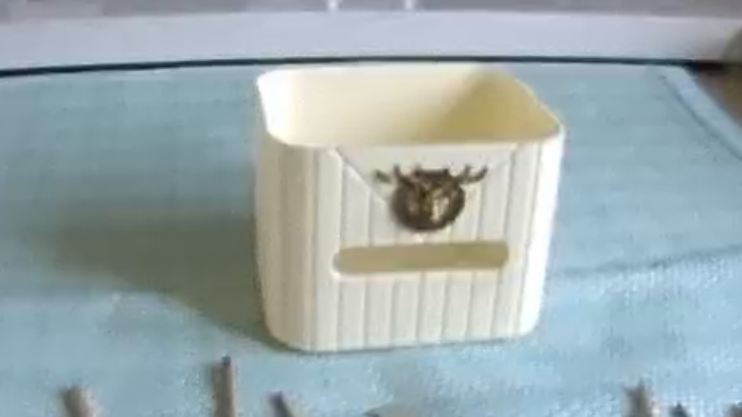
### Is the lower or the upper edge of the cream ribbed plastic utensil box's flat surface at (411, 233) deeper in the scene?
lower

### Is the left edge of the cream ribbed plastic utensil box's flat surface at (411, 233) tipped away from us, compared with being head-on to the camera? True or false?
false

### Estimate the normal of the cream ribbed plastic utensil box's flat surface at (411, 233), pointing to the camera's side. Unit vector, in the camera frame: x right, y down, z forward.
[0.17, 0.46, -0.87]

